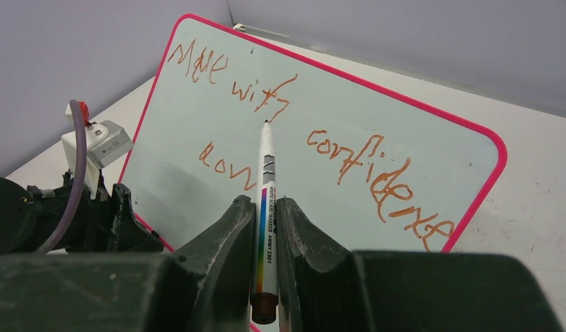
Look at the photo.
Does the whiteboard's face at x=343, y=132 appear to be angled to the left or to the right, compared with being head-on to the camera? To the left
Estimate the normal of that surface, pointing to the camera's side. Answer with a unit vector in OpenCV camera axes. (-0.45, -0.02, -0.89)
